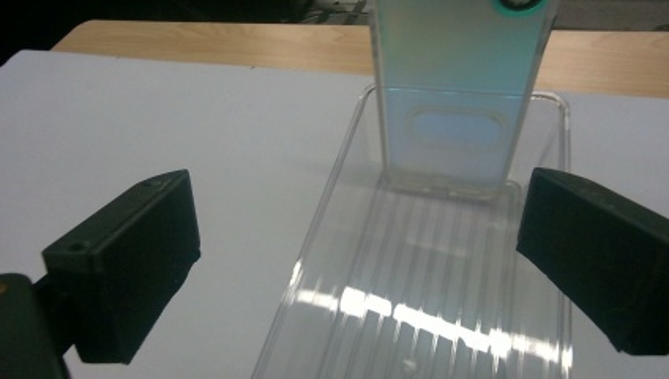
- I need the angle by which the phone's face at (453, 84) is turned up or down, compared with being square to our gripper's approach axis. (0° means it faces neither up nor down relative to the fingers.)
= Down by 35 degrees.
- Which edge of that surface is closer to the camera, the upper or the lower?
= Upper.
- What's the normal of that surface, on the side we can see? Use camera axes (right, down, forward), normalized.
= (-0.33, 0.75, -0.57)
